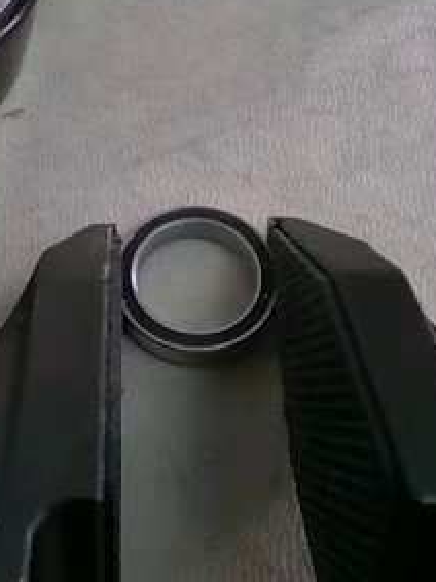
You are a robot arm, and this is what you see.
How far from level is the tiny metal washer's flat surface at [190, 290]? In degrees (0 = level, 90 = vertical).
1°
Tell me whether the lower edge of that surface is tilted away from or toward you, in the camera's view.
toward
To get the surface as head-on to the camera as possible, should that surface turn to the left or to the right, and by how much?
turn it left by 5°
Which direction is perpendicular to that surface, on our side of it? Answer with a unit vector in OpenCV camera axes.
x=0.10, y=-0.44, z=-0.89
